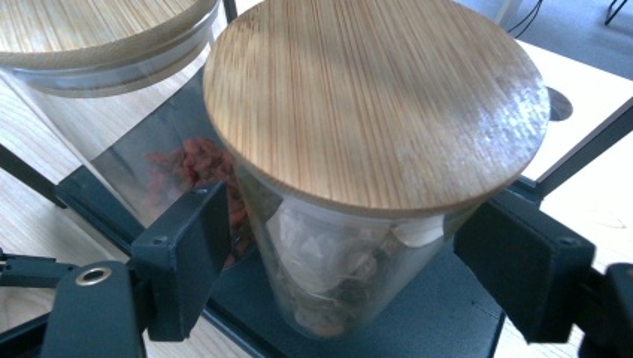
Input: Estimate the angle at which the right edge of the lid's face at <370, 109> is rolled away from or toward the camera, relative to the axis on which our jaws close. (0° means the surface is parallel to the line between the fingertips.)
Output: Away by 1 deg.
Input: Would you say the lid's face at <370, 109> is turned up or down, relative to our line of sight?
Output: Up.
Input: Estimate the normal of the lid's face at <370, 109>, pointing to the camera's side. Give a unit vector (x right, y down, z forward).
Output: [0.03, -0.55, -0.83]
